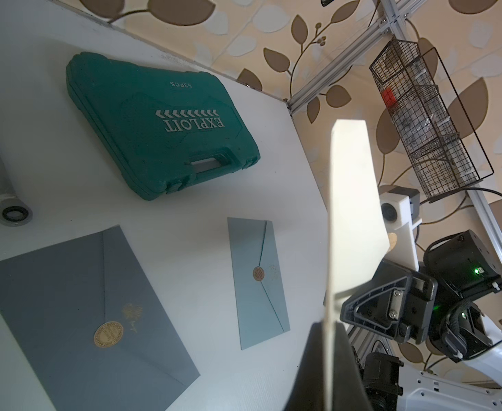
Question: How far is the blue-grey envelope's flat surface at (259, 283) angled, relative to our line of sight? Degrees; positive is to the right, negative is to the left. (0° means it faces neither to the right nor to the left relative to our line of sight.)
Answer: 37

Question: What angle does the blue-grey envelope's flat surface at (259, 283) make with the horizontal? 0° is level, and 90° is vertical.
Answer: 0 degrees

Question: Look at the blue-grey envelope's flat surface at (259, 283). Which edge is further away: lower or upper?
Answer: the upper edge

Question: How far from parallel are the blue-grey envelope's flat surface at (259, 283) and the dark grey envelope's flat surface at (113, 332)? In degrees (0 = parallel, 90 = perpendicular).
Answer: 0 degrees

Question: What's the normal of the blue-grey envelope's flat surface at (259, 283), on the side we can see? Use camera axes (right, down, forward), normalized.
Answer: x=0.58, y=-0.39, z=-0.72

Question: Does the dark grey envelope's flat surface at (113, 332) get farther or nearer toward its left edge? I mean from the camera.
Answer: nearer

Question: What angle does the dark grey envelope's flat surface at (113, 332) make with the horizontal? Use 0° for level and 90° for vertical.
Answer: 1 degree

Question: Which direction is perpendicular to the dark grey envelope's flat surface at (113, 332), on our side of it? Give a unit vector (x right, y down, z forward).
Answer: x=0.58, y=-0.38, z=-0.72

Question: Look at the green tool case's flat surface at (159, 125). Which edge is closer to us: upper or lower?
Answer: the lower edge

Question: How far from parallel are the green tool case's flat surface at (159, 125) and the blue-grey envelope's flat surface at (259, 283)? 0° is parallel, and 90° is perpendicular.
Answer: 1 degree

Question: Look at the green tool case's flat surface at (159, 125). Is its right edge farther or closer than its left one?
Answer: farther

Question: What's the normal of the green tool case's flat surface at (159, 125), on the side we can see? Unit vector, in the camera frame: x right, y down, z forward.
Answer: x=0.59, y=-0.37, z=-0.72

